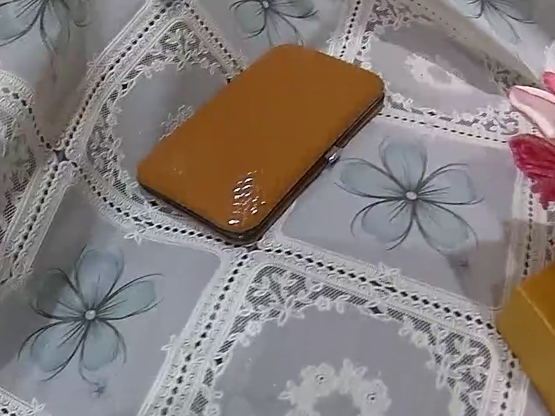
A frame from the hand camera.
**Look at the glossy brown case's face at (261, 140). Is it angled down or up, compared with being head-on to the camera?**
Up.

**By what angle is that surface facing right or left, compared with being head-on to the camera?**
Left by 6°.

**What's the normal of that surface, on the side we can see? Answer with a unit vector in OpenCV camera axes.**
x=-0.03, y=-0.58, z=-0.82

